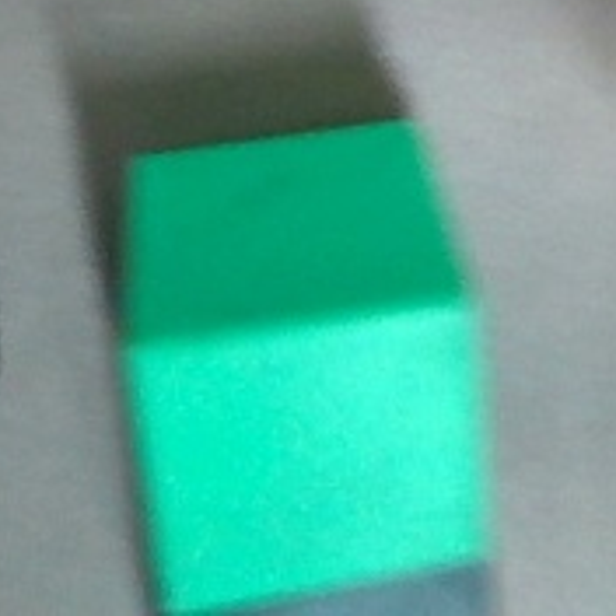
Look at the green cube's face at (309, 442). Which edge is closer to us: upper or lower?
Upper.
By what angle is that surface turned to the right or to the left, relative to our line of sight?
7° right.
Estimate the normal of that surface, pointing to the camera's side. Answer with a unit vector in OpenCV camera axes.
[0.09, 0.55, -0.83]
